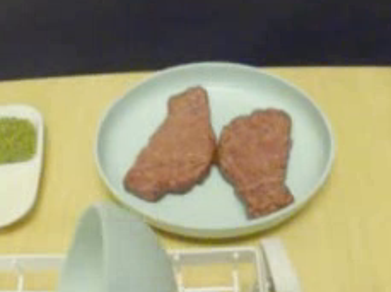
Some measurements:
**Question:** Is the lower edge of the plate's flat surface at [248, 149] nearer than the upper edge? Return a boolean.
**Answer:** True

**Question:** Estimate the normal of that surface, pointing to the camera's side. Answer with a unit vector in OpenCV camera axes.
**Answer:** (-0.04, -0.74, -0.68)

